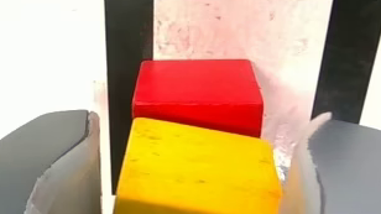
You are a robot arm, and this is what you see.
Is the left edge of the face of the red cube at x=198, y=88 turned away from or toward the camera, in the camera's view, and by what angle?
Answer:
3 degrees toward the camera.
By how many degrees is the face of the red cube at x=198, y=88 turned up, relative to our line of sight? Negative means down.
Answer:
67
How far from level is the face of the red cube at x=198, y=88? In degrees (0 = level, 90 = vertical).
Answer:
89 degrees.
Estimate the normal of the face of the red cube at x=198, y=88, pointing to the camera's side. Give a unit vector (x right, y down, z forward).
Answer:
(0.01, -0.91, -0.42)
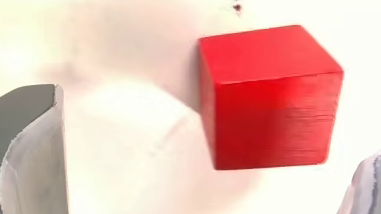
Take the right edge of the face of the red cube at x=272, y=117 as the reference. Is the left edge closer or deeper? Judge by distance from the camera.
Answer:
Closer.
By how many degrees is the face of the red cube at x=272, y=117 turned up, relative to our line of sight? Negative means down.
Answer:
-34
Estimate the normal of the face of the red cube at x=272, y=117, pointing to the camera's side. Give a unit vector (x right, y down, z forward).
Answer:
(0.13, 0.52, -0.85)
